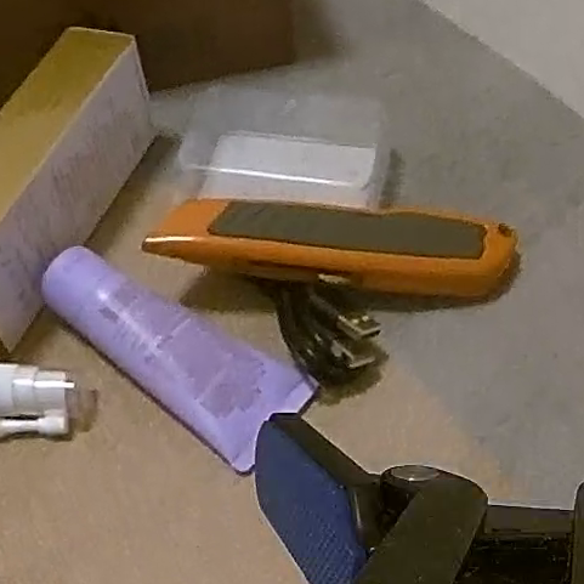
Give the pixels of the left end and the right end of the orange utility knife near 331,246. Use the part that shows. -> 145,224 and 515,268
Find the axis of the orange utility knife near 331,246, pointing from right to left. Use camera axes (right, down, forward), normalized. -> [-0.99, -0.12, -0.07]
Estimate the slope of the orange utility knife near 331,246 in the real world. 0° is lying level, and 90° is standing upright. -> 10 deg
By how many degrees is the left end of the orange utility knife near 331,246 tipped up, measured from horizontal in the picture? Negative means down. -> 7
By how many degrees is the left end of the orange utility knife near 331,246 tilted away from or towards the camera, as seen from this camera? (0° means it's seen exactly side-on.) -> 6 deg towards
